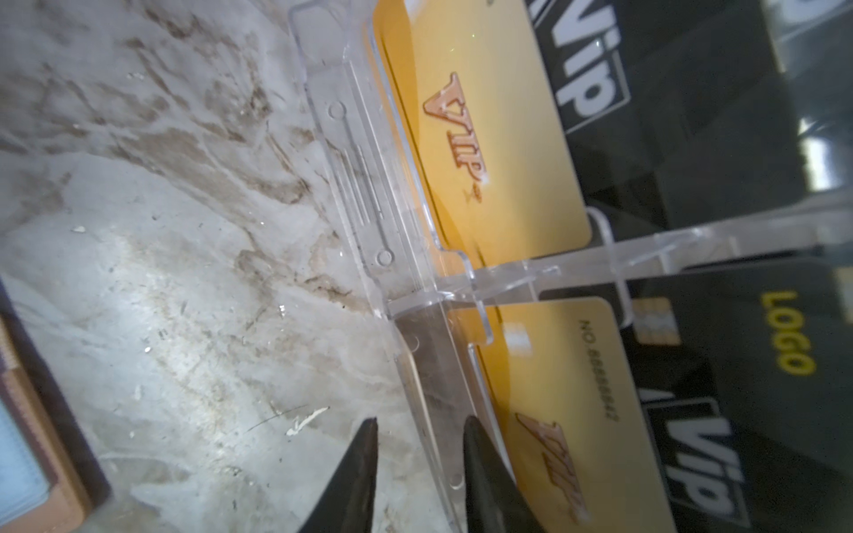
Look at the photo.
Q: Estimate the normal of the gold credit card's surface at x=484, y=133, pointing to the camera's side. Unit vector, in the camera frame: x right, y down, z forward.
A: (-0.73, 0.38, -0.57)
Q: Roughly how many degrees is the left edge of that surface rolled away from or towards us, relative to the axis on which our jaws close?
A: 47 degrees away from us
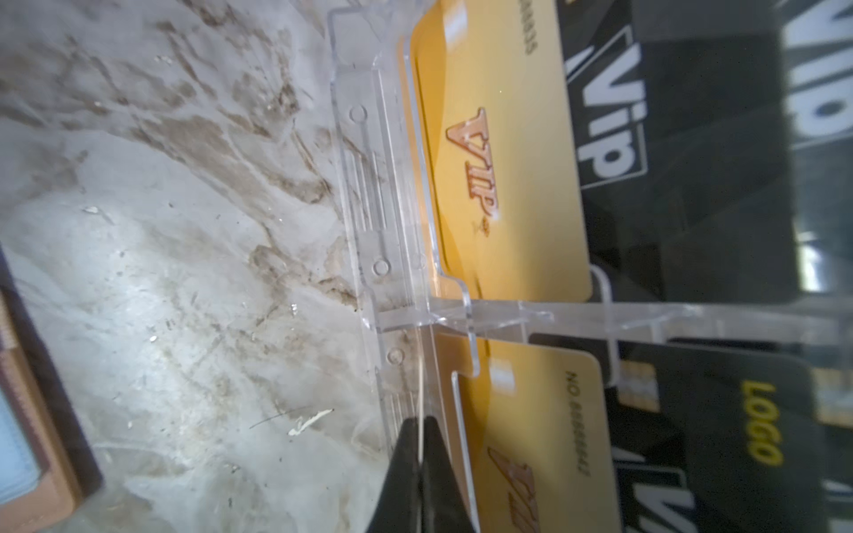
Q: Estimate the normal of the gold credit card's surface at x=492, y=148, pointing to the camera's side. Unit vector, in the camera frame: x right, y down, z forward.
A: (-0.67, 0.11, -0.73)
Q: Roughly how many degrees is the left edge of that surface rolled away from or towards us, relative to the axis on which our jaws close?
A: 43 degrees away from us
